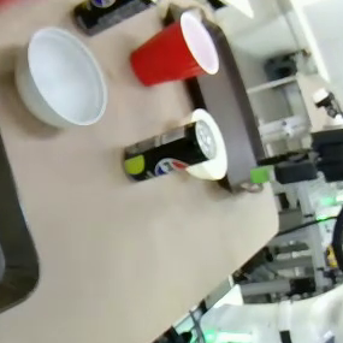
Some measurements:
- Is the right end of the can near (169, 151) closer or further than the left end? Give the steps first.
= Ends: right (215, 137); left (123, 167)
Axis, left to right (right, down, forward): (0.84, -0.26, -0.47)
Result: Closer.
